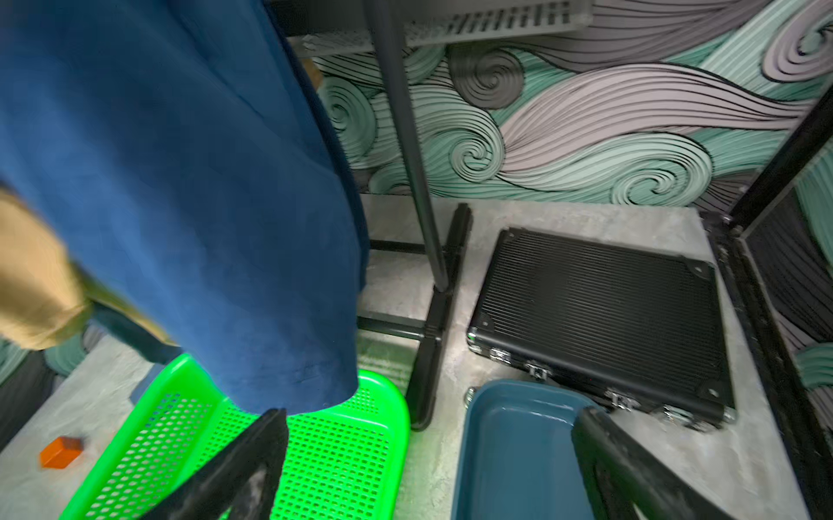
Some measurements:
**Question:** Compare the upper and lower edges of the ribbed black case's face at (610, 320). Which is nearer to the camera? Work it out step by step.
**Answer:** Normal (right, down, forward): (-0.20, -0.61, -0.77)
Result: The lower edge.

